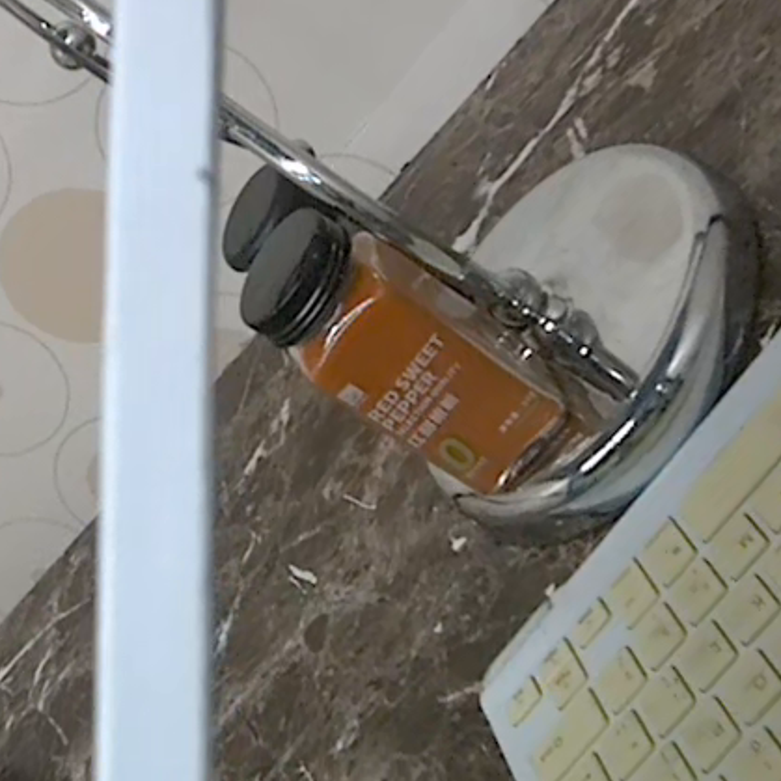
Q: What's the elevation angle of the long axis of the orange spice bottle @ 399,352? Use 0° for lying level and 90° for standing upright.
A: 84°
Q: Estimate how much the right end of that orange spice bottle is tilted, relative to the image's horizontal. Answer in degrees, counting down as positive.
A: 39
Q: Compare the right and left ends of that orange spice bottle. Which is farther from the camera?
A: Right
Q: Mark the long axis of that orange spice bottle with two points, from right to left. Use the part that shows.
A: 544,470 and 262,240
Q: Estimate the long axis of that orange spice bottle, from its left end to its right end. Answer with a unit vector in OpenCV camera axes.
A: x=0.71, y=0.54, z=0.45
